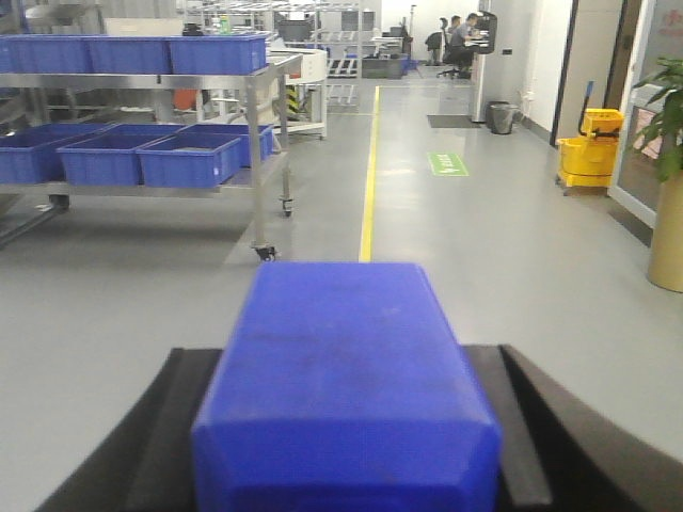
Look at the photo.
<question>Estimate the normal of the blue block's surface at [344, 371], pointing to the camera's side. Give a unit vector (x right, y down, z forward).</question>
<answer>(-0.01, -0.90, -0.43)</answer>
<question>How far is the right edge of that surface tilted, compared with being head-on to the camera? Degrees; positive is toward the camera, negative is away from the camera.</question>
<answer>1</answer>
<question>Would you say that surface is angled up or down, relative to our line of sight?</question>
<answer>Up</answer>
